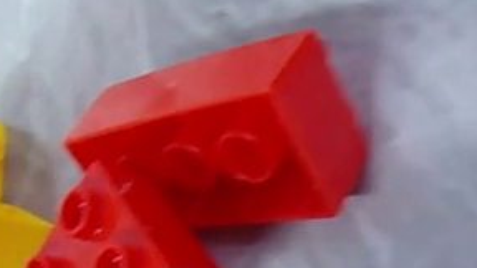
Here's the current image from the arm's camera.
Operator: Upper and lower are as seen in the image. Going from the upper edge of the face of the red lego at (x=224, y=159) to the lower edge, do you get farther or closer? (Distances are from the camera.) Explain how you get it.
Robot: Normal (right, down, forward): [-0.45, 0.63, -0.63]
Result: Farther.
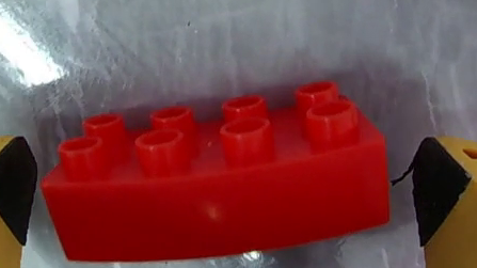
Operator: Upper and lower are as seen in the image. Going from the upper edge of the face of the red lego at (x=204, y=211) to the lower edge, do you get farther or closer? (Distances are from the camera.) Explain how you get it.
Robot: Normal (right, down, forward): [0.02, 0.34, -0.94]
Result: Farther.
